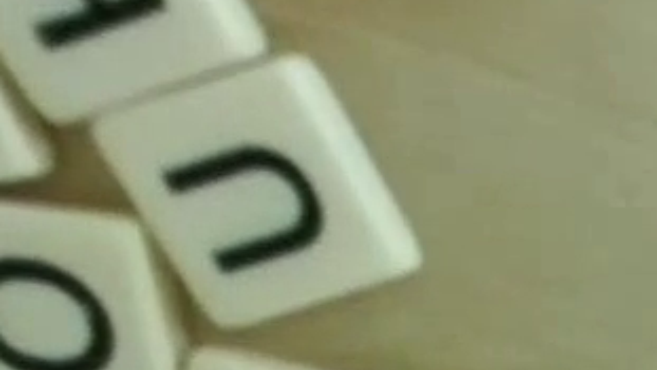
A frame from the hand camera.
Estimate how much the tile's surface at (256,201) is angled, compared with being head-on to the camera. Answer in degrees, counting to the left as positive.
28
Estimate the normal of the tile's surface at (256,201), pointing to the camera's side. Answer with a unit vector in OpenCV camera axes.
(-0.44, 0.17, -0.88)
